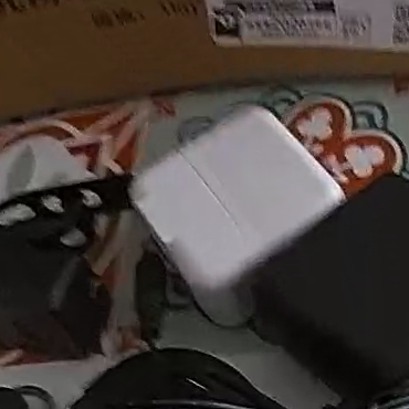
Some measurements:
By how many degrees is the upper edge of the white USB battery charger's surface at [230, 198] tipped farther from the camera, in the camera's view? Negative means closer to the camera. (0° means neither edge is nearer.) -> 35
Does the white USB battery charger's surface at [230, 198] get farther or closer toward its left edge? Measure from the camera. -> farther
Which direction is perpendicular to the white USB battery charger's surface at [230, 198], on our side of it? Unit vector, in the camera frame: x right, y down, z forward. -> [-0.25, -0.55, -0.80]
